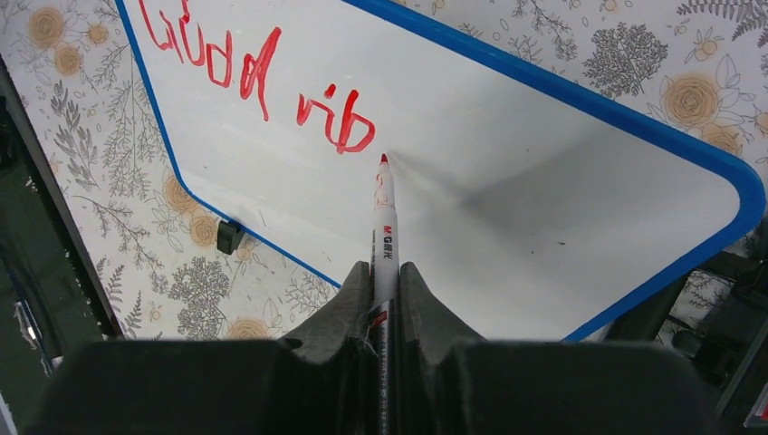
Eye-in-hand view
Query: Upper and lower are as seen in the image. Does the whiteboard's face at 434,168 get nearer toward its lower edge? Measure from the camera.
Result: no
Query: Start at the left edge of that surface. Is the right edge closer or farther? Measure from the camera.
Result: closer
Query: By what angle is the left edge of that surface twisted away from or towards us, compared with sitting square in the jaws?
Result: away from us by 29 degrees
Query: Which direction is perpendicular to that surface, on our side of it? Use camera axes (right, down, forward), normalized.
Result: [-0.49, 0.62, -0.61]
